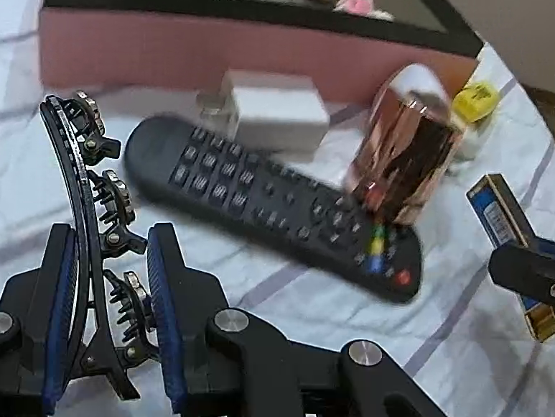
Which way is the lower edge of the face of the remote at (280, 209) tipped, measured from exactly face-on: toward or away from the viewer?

Toward the viewer

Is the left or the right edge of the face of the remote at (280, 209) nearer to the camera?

The left edge

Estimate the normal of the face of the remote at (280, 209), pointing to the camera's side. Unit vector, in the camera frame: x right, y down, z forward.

[0.41, -0.53, -0.74]

